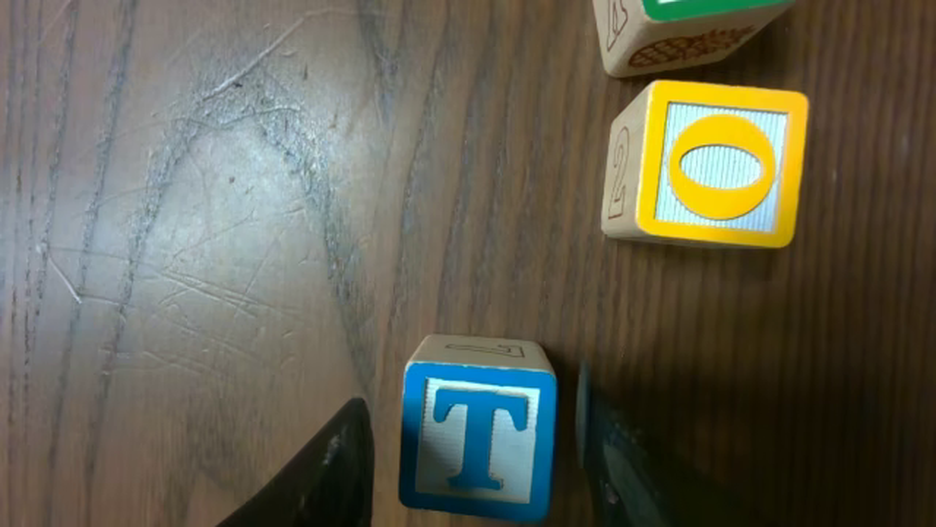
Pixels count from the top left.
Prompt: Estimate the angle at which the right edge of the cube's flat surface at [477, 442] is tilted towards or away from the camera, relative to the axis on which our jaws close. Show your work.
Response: Normal (right, down, forward): (-0.02, -0.02, -1.00)
Line between the fingertips: (1.00, 0.01, 0.00)
Result: towards by 1 deg

